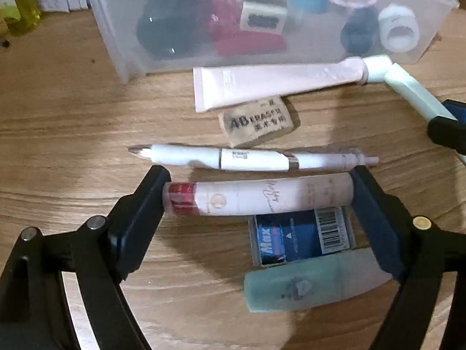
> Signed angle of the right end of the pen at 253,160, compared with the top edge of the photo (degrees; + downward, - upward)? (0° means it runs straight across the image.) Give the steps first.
Ends: right 378,159; left 128,150
Result: 2
